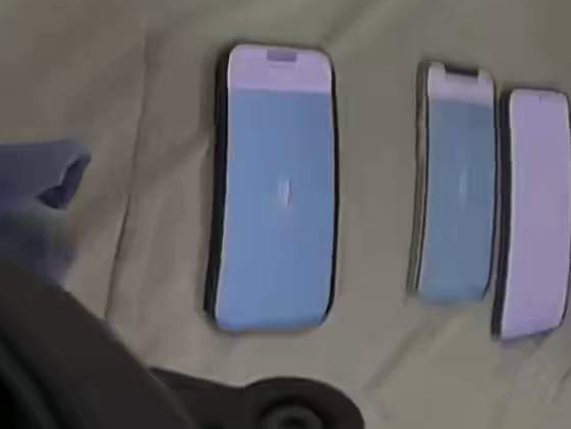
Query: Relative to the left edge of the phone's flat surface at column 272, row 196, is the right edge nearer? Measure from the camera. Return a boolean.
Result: false
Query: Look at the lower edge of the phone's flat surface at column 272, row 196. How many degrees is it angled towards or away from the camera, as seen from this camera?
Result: 7° towards the camera
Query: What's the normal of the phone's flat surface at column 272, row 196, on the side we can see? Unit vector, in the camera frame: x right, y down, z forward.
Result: (0.53, -0.08, -0.85)
